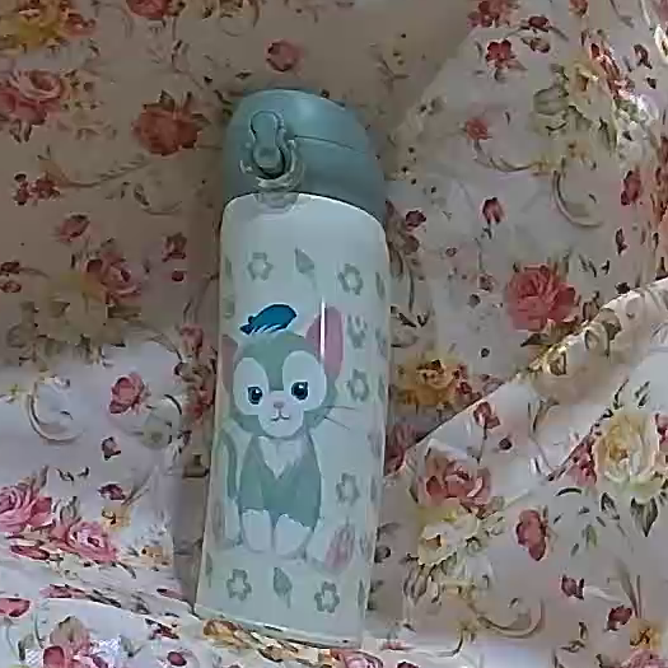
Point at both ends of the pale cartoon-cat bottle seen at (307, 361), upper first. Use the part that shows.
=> (304, 91) and (277, 631)
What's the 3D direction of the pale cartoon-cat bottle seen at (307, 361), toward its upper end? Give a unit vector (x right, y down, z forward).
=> [0.10, -0.97, 0.20]
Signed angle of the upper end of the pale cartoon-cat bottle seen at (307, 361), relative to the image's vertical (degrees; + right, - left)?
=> 3
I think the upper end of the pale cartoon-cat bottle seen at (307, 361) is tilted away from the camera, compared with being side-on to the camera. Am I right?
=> Yep
